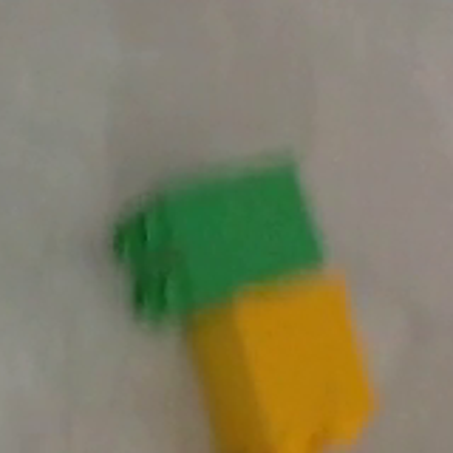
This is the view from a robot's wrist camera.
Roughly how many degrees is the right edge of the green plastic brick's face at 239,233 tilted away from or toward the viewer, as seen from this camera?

25 degrees away from the viewer

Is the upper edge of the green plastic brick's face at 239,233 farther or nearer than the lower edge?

farther

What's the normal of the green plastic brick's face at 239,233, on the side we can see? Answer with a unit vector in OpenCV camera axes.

x=0.40, y=-0.26, z=-0.88

